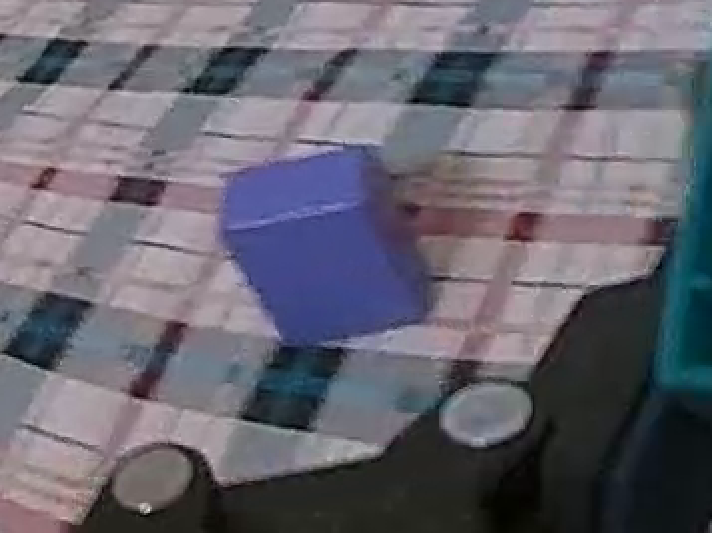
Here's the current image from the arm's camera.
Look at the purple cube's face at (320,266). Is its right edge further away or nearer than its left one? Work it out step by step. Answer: Normal (right, down, forward): (-0.11, 0.69, -0.72)
Result: Nearer.
